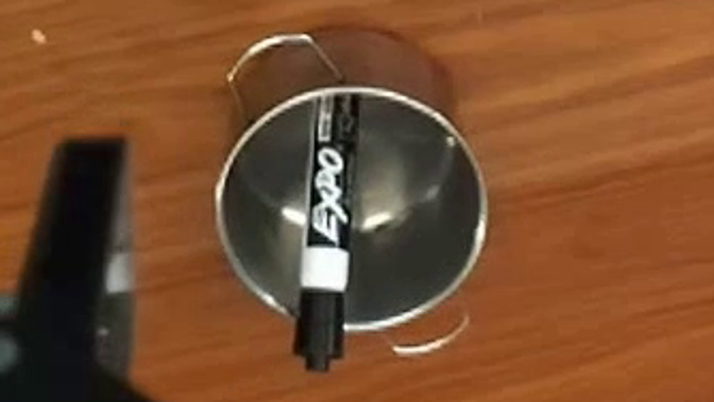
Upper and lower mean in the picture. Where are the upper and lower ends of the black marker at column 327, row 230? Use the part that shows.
column 336, row 93 and column 317, row 371
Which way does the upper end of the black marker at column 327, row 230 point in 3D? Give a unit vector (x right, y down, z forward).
[0.07, -0.98, 0.18]
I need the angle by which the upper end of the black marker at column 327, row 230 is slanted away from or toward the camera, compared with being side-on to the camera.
Away from the camera by 9°
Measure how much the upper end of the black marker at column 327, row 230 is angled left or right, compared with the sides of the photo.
Right by 4°
